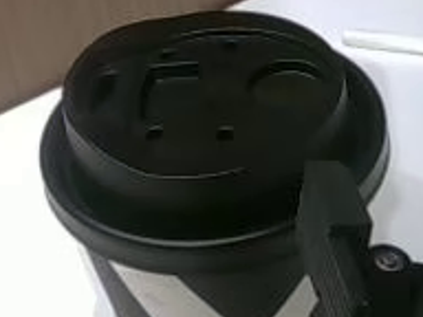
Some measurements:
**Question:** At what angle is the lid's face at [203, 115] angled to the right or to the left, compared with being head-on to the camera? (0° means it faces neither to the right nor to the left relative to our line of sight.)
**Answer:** 7° left.

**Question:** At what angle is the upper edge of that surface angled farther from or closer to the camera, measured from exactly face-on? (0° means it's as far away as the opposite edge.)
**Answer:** 51° farther.

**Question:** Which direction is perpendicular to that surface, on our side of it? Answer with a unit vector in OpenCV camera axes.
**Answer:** [-0.07, -0.74, -0.67]

